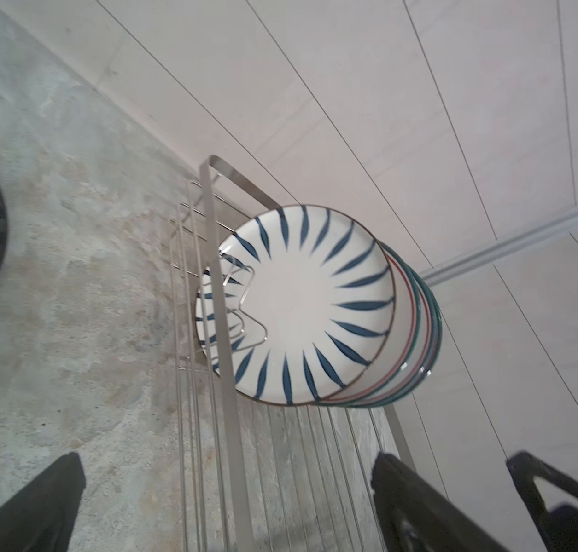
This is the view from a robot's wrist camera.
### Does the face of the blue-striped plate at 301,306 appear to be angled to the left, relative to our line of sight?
Yes.

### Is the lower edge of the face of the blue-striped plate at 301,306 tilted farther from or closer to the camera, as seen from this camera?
Closer.

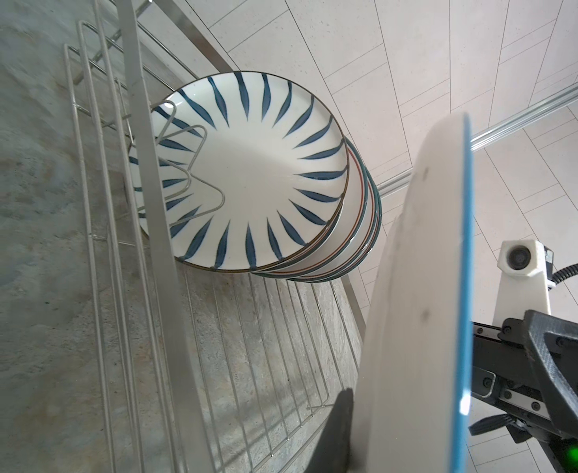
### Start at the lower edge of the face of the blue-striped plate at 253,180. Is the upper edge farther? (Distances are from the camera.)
Yes.

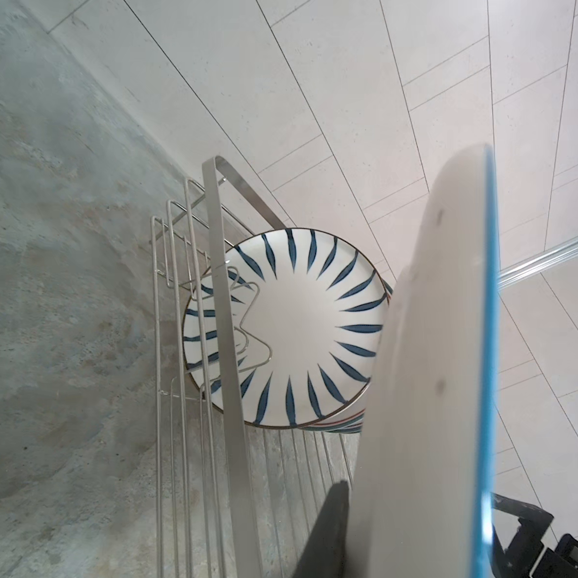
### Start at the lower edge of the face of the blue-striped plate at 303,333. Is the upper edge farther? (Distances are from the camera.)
Yes.

